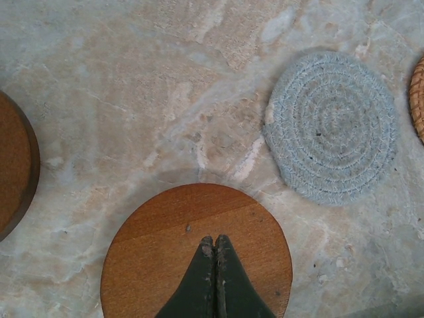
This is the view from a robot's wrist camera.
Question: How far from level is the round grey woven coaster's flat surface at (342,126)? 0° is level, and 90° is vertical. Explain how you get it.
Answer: Normal (right, down, forward): (0.20, -0.10, -0.97)
Up: (0.20, -0.10, -0.98)
Result: 0 degrees.

